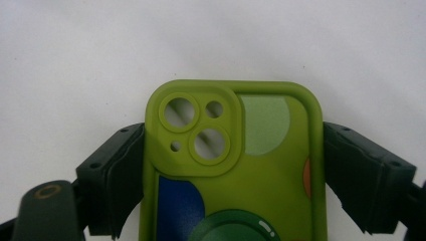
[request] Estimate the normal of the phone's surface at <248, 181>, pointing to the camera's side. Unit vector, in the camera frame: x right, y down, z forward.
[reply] [0.00, -0.13, -0.99]
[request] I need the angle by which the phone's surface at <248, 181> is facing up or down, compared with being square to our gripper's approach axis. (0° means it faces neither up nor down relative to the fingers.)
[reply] 25 degrees up
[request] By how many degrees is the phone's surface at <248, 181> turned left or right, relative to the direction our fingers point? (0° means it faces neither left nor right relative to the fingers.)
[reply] 0 degrees
